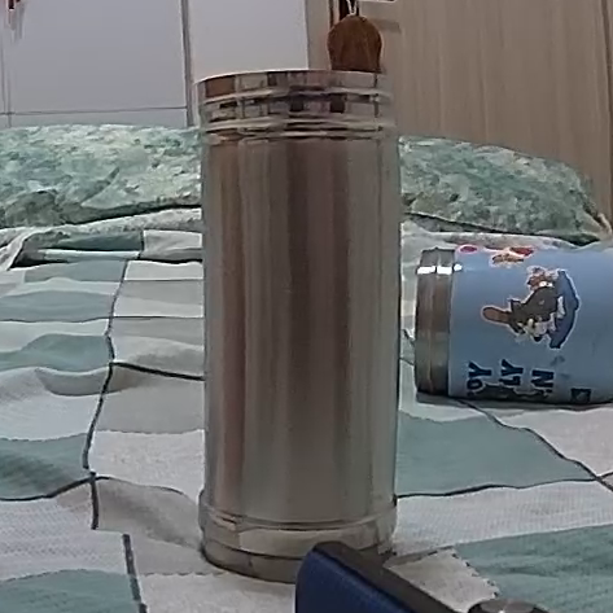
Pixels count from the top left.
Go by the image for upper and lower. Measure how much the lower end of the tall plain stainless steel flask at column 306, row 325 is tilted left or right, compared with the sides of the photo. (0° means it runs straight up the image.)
0°
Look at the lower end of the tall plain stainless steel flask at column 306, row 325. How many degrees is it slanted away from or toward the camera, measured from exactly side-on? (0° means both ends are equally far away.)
7° away from the camera
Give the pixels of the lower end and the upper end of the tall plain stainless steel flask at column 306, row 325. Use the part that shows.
column 300, row 580 and column 296, row 71
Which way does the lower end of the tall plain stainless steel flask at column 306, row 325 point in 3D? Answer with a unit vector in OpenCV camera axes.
x=0.01, y=1.00, z=0.09
